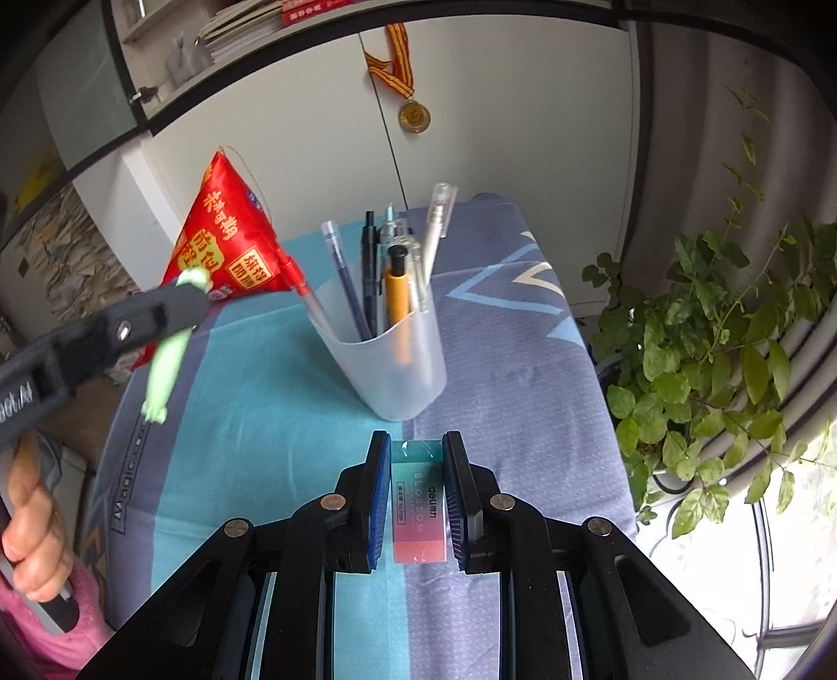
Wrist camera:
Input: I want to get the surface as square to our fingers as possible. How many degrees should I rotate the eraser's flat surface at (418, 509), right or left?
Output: 0 degrees
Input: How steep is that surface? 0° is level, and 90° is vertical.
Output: 25 degrees
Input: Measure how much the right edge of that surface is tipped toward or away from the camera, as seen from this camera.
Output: 0 degrees
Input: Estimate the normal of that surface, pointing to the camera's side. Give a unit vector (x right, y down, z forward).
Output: (0.01, -0.32, -0.95)
